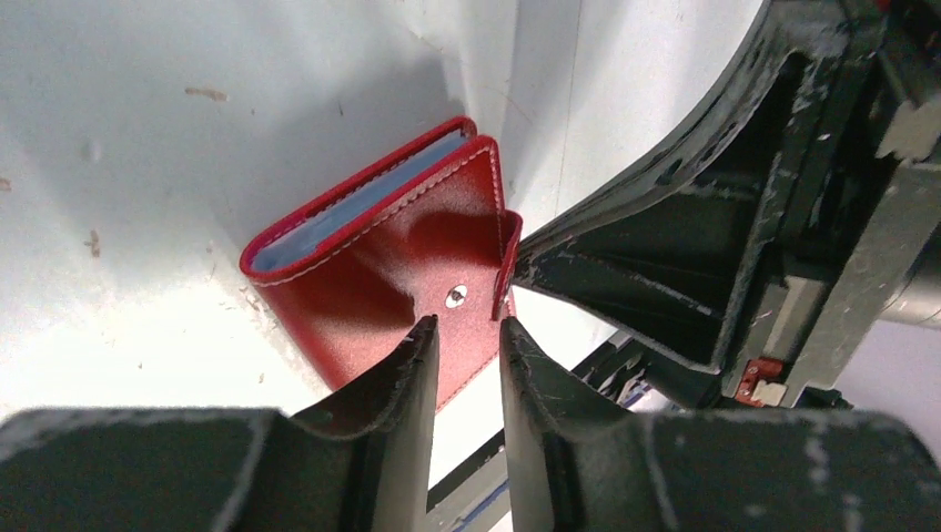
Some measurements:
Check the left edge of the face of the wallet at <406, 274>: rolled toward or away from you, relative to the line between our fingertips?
Toward me
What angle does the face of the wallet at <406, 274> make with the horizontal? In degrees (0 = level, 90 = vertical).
3°
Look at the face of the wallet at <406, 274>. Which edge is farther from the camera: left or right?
The right edge
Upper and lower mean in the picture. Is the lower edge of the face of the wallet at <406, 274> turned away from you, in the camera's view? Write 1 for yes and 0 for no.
1
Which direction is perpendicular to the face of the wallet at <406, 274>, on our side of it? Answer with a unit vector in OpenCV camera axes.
[0.63, 0.50, -0.59]
